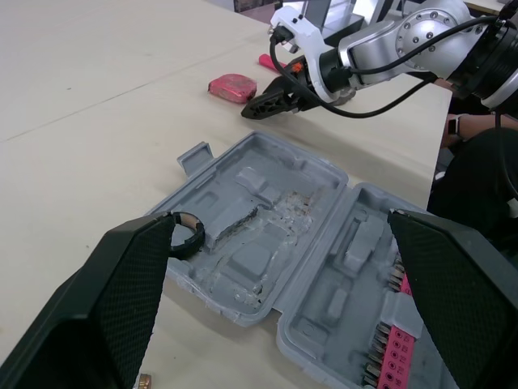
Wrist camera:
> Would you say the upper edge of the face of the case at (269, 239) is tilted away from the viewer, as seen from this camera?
yes
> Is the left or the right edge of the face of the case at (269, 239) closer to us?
the left edge
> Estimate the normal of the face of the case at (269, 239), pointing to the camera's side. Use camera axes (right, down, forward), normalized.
(0.16, -0.71, -0.68)
